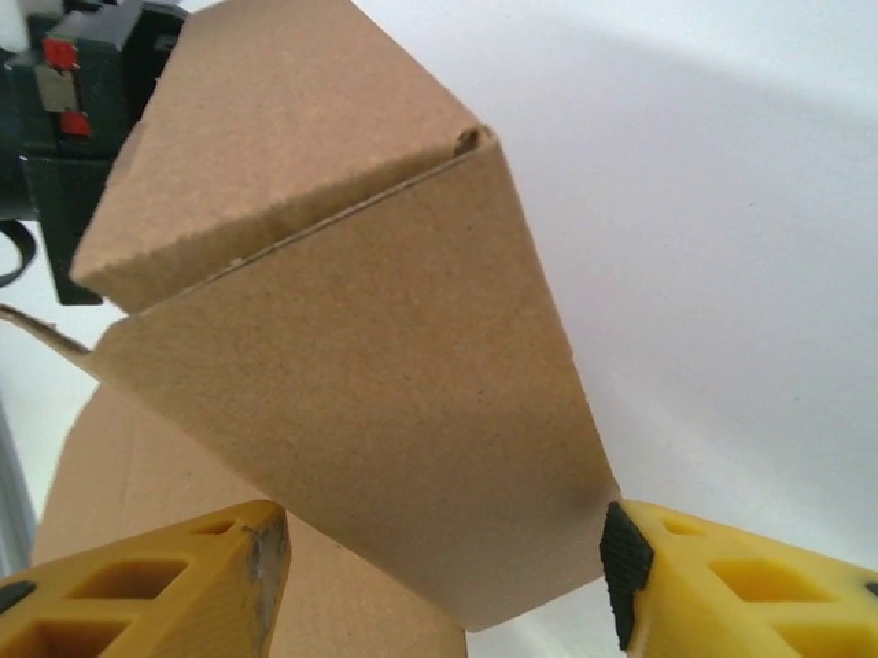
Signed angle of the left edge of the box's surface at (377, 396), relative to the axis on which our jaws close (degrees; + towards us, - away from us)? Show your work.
Normal (right, down, forward): (0.18, 0.64, -0.75)
Line between the fingertips: (1.00, -0.01, -0.01)
Result: 11
